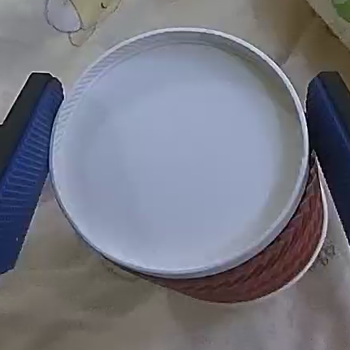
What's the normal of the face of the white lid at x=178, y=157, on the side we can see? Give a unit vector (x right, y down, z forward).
[-0.17, -0.21, -0.96]
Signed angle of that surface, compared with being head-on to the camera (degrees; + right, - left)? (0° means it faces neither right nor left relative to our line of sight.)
-10
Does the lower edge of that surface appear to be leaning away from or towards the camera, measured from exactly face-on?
towards
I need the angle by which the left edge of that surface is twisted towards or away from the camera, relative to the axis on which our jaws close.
9° away
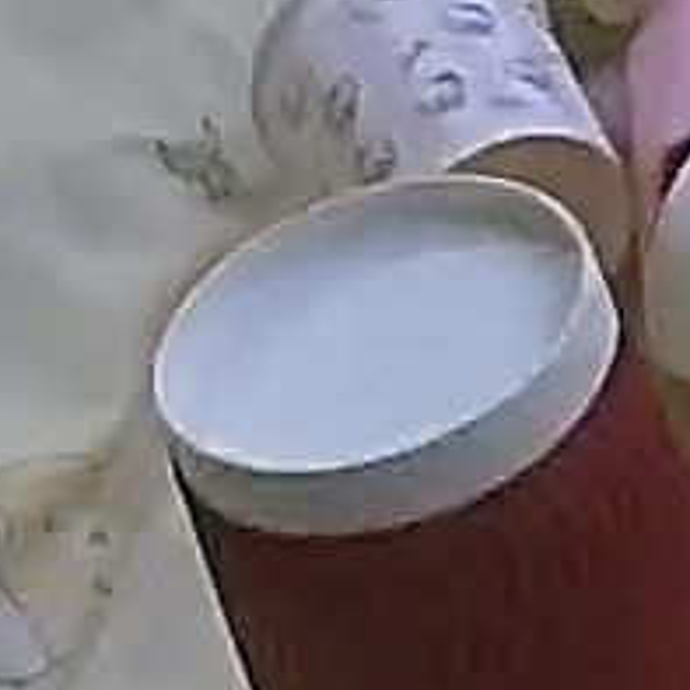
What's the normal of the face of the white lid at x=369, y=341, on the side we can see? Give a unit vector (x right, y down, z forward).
[-0.26, -0.76, -0.60]
